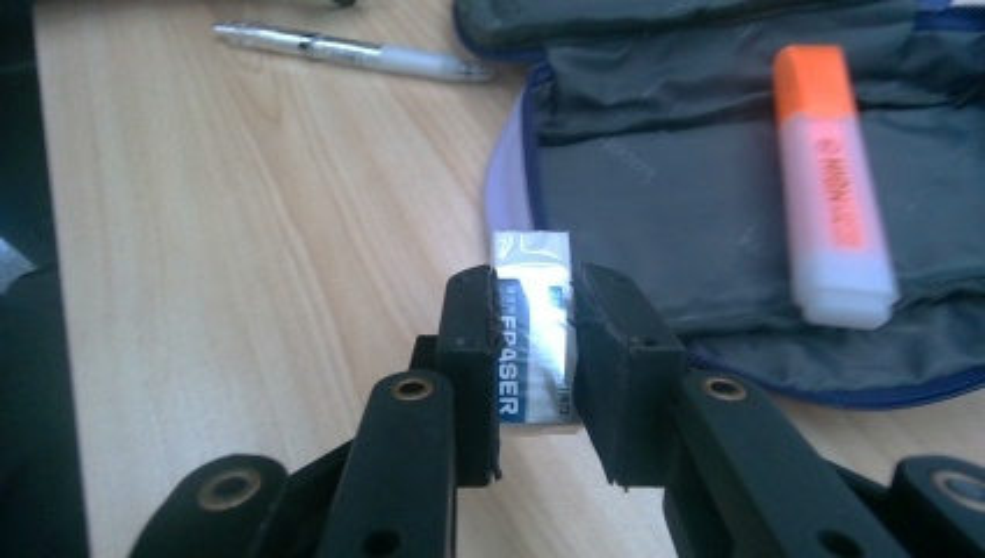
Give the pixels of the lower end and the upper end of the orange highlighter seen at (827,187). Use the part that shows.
(850,330) and (804,41)
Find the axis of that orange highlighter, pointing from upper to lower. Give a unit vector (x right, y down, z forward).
x=-0.20, y=0.86, z=-0.48
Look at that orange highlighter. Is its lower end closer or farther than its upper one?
Closer
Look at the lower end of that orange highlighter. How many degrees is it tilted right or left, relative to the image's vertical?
9° right
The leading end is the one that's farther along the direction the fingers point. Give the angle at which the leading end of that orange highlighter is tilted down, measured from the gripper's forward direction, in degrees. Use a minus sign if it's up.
-43
